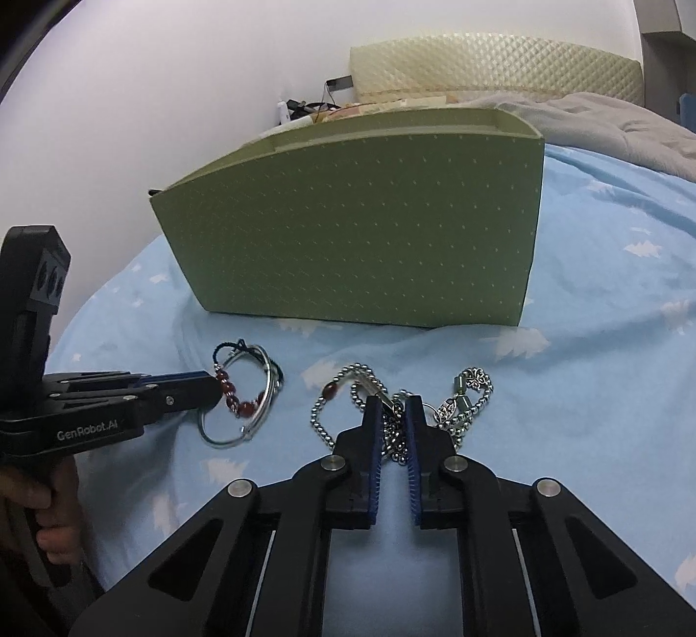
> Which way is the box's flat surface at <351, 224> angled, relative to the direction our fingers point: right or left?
Left.
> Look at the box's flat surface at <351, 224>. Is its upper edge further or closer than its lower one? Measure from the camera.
Closer.
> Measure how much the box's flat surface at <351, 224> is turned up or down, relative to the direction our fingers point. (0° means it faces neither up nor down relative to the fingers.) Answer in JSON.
{"direction": "down", "degrees": 29}
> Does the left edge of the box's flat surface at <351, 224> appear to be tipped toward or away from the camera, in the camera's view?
Away.
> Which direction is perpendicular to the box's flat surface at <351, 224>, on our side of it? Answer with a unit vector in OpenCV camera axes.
(-0.34, 0.65, -0.68)
